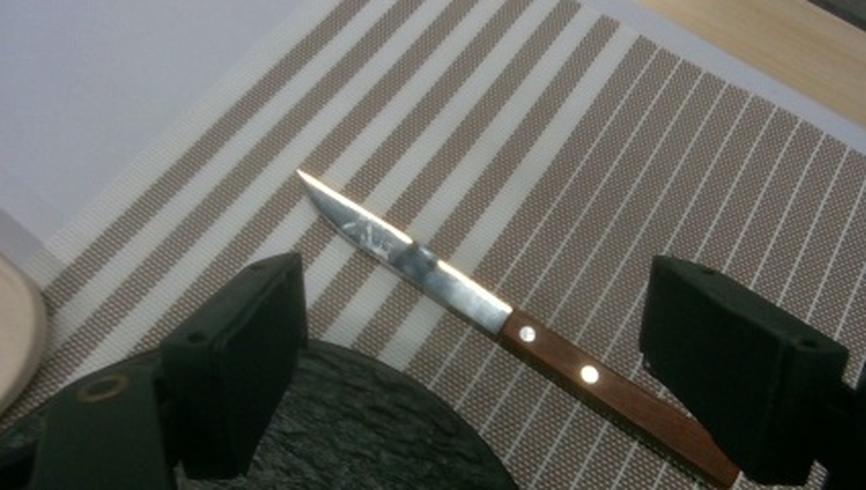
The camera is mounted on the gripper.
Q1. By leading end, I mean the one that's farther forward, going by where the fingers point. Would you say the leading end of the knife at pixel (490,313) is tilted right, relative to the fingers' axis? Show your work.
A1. Ends: left (292,180); right (736,477)
Axis, right to left (right, down, forward): x=-0.81, y=-0.53, z=0.24
Fingers: x=-0.01, y=-0.31, z=0.95
Result: no

